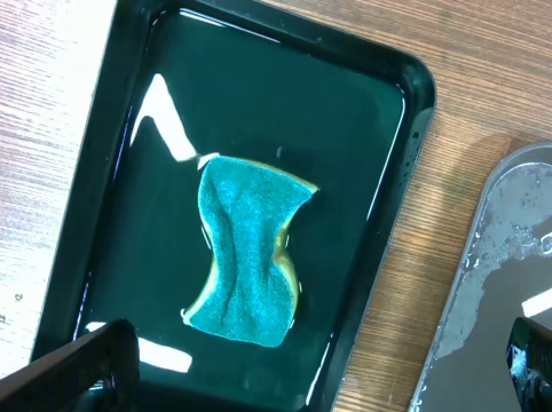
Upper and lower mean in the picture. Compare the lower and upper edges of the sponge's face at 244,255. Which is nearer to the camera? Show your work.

Normal (right, down, forward): (-0.05, 0.13, -0.99)
Result: the upper edge

